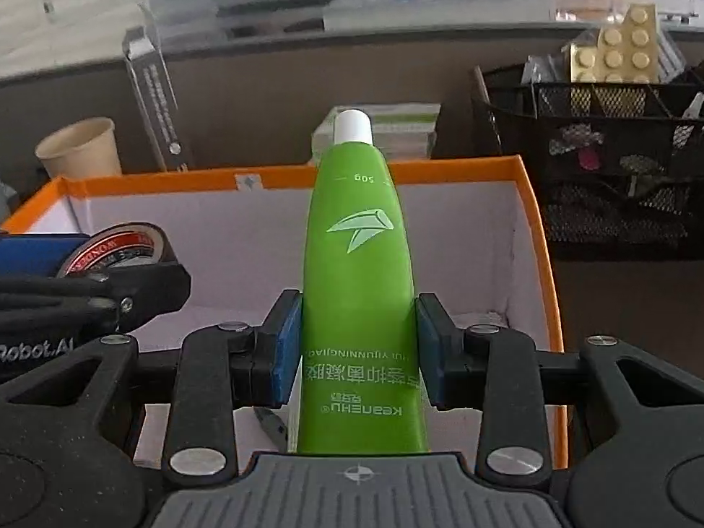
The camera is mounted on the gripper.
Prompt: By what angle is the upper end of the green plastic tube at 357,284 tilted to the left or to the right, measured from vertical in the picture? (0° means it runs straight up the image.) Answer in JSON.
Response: {"direction": "left", "degrees": 3}

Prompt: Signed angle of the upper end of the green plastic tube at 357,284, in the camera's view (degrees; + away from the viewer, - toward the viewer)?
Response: 42

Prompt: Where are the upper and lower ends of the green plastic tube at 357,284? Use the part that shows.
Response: 349,109 and 366,457

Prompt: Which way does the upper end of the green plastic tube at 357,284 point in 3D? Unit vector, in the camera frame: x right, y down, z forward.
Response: x=-0.03, y=-0.77, z=0.64

